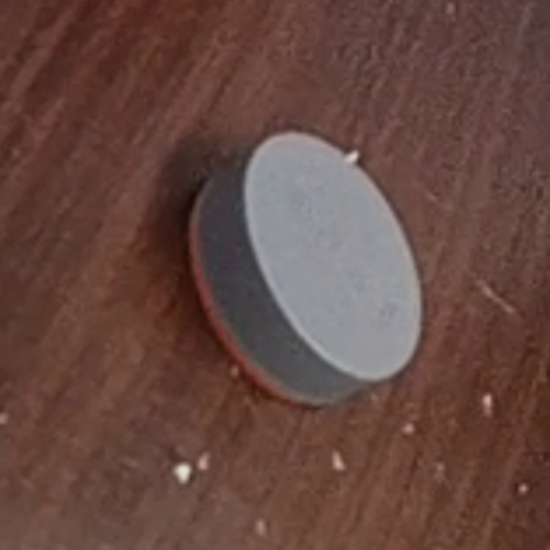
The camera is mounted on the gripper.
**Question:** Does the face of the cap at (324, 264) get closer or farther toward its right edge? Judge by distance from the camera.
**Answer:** farther

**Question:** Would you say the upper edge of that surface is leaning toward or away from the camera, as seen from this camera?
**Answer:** away

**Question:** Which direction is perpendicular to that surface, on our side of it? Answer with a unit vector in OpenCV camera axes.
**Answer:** (0.67, -0.37, -0.64)

